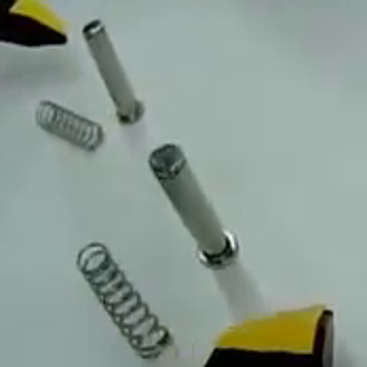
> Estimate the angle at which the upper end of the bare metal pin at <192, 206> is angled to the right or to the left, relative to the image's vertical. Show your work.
Ends: upper <159, 147>; lower <228, 263>
Result: 30 deg to the left
